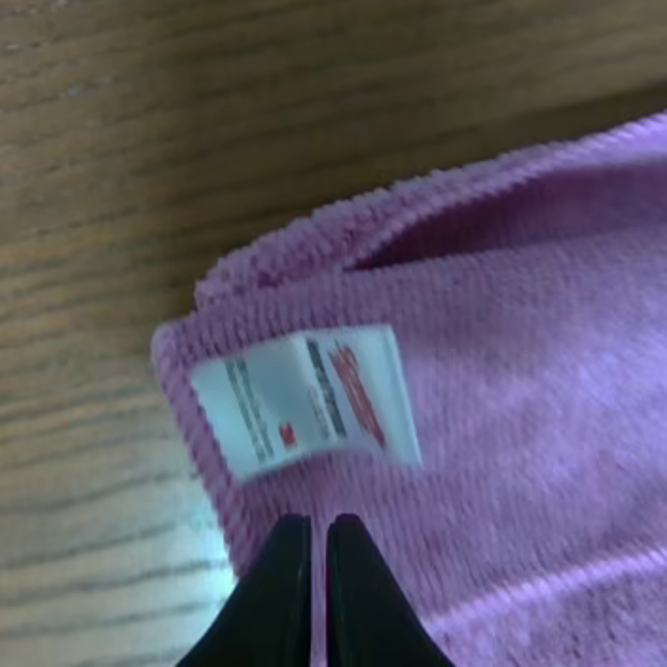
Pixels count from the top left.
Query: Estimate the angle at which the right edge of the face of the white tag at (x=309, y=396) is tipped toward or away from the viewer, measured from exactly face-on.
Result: 5 deg away
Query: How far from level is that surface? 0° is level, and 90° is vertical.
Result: 7 deg
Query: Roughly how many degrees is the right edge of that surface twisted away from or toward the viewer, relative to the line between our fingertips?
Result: 5 deg away
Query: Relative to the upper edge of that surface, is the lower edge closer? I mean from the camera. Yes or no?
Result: no
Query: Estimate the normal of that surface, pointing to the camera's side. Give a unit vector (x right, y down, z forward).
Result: (0.11, 0.21, -0.97)
